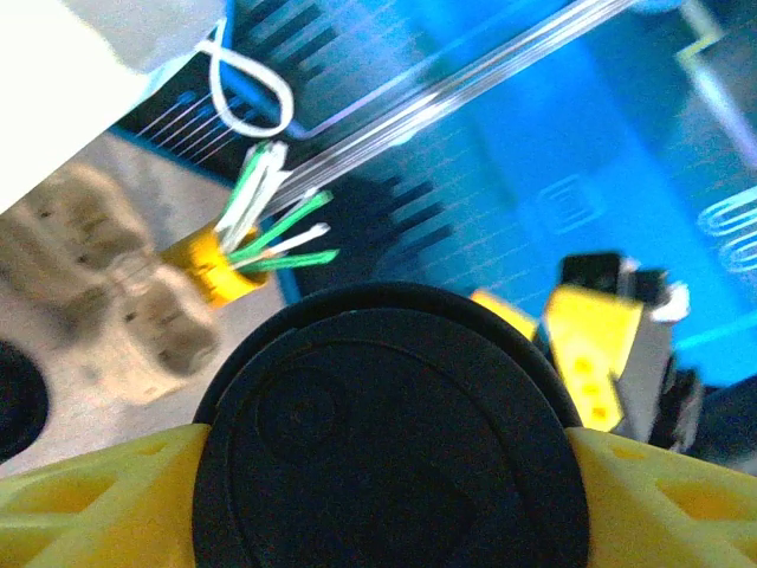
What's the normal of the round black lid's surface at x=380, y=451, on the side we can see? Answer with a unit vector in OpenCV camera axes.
(-0.12, -0.43, -0.90)
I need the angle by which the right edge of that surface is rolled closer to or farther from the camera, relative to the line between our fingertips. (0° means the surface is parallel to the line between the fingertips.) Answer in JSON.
{"direction": "closer", "degrees": 6}
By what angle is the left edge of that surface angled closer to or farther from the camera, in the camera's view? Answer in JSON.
{"direction": "farther", "degrees": 7}
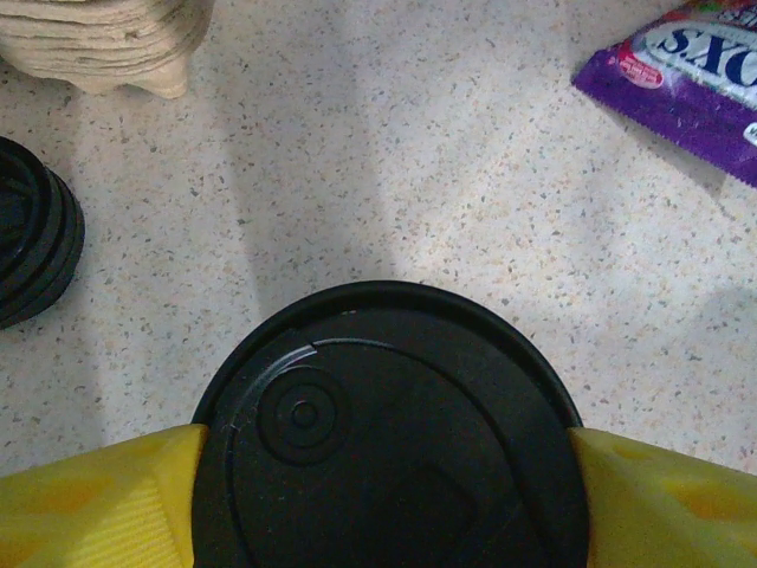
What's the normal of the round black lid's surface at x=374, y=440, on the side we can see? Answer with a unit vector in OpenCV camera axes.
(-0.06, -0.28, -0.96)
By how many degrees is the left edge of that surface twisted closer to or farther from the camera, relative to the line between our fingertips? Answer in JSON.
{"direction": "farther", "degrees": 3}
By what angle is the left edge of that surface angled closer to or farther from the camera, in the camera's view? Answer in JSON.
{"direction": "farther", "degrees": 4}
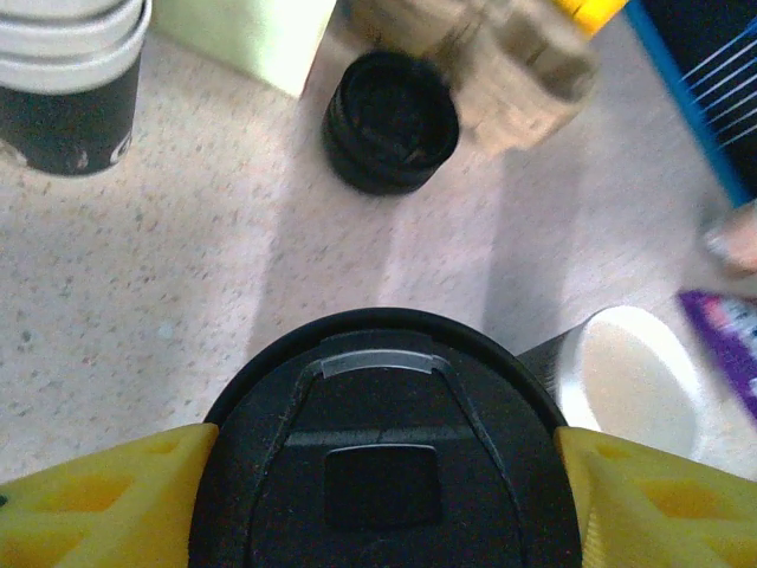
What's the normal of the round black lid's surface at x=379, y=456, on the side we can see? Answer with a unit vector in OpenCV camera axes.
(0.03, -0.47, -0.88)
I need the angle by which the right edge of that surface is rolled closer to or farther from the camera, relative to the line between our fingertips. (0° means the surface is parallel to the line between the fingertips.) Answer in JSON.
{"direction": "farther", "degrees": 3}
